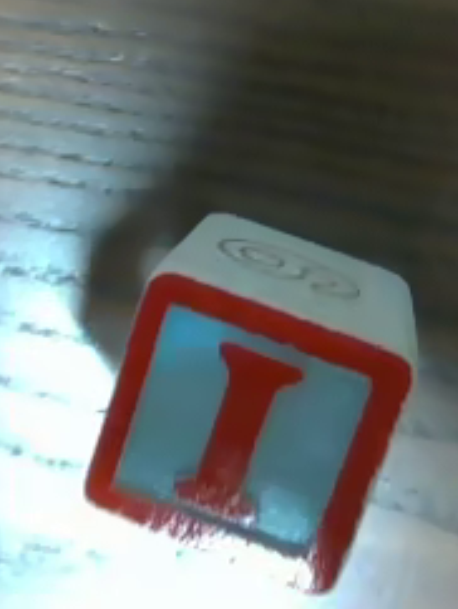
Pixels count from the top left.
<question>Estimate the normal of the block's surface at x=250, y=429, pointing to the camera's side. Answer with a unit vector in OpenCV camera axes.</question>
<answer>x=-0.16, y=0.28, z=-0.95</answer>
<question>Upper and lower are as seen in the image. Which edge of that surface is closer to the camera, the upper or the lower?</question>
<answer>The upper edge.</answer>
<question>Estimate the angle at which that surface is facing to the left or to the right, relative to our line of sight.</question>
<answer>9 degrees to the left.</answer>
